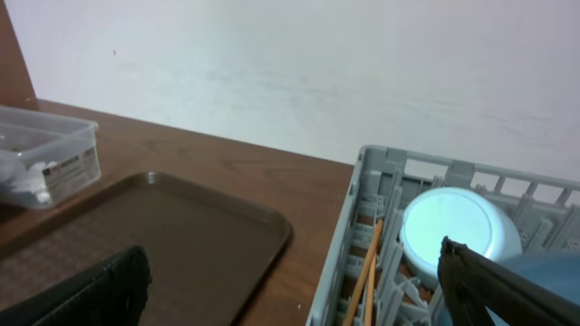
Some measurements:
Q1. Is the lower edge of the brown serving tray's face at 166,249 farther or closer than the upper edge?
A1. Closer

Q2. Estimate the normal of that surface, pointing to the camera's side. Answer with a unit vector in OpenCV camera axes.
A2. x=0.07, y=-0.88, z=-0.47

